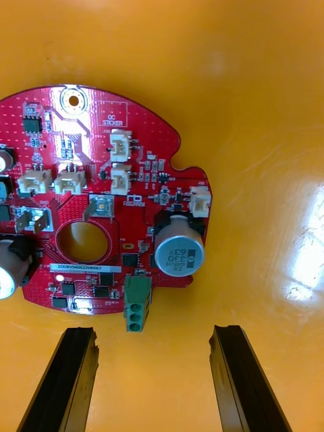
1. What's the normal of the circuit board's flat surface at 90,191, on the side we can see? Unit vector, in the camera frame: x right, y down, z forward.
x=0.03, y=0.46, z=-0.89
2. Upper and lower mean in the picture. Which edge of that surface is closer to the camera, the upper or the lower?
the upper edge
